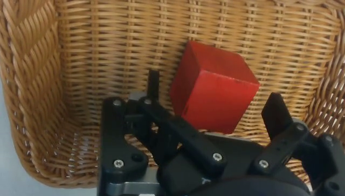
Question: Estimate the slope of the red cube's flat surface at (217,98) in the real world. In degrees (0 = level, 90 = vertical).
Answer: 2 deg.

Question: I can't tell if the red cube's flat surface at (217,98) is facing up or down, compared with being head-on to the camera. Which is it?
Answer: Down.

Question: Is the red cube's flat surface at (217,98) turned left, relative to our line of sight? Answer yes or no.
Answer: No.

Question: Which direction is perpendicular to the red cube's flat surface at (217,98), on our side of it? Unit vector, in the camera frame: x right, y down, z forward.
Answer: (0.16, 0.54, -0.83)

